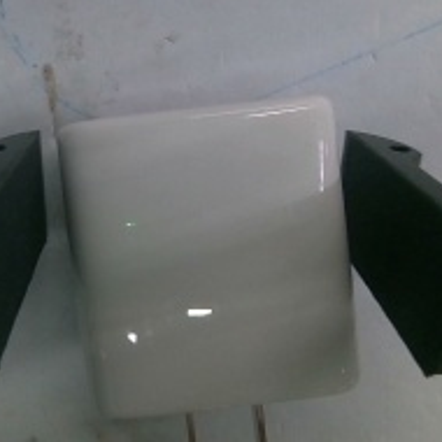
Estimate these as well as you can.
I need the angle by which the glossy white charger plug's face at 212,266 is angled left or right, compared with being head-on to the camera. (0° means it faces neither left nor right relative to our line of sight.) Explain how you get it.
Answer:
Normal (right, down, forward): x=0.13, y=0.15, z=-0.98
Result: 7° right.
